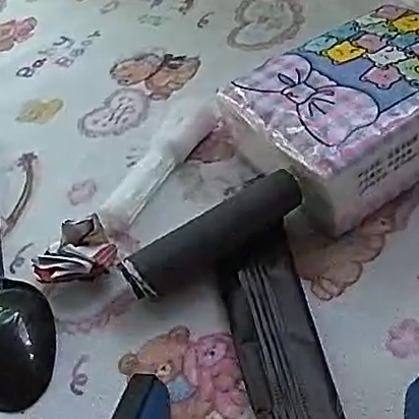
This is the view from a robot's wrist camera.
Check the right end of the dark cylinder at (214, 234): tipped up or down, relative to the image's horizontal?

Up

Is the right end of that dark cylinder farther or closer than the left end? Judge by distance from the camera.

Farther

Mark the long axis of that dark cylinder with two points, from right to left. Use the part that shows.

(296, 181) and (131, 288)

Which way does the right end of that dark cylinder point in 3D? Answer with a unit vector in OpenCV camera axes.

[0.83, -0.53, 0.17]

